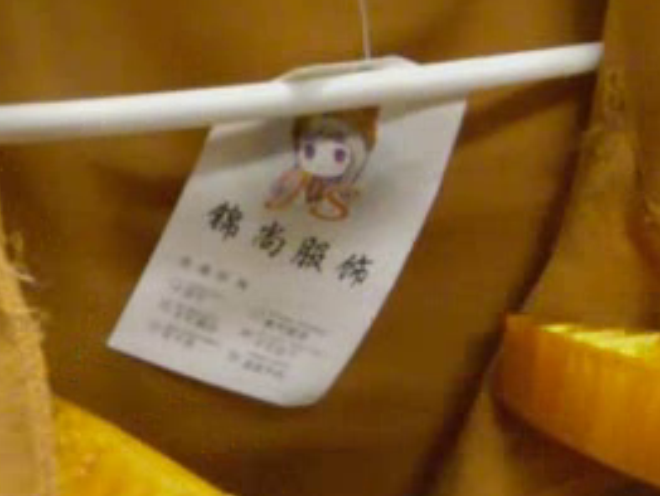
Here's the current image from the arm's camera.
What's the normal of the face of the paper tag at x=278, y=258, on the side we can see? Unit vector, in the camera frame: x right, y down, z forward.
x=0.17, y=0.24, z=-0.96

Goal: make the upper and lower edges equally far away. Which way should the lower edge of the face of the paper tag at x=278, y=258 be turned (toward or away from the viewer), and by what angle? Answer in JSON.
{"turn": "toward", "degrees": 15}

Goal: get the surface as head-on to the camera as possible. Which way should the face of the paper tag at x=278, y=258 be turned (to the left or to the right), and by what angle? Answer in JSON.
{"turn": "left", "degrees": 7}

